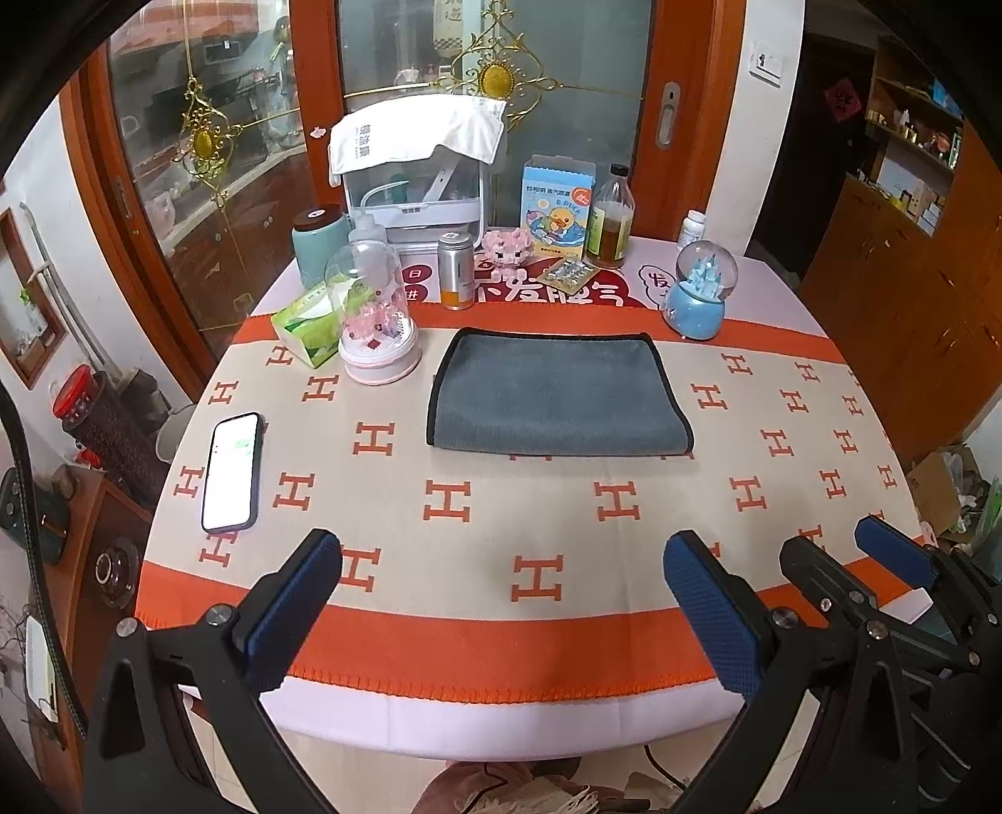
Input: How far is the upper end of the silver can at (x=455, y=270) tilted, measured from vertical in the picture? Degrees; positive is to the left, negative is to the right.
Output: 3
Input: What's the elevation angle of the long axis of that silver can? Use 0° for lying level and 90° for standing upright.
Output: 84 deg.
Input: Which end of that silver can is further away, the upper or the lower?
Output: The lower end.
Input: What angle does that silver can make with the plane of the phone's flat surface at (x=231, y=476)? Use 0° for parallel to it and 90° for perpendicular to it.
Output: 83 deg.
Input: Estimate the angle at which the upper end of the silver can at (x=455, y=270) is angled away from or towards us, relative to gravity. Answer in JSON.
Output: {"direction": "away", "degrees": 6}
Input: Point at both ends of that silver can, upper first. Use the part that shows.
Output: (x=454, y=231) and (x=457, y=310)
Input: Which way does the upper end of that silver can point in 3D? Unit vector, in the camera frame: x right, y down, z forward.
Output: [0.02, -0.71, -0.70]
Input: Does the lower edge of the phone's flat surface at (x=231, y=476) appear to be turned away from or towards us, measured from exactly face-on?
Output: Towards.
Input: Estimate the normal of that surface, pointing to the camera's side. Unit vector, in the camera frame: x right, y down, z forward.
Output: [0.02, -0.62, -0.79]
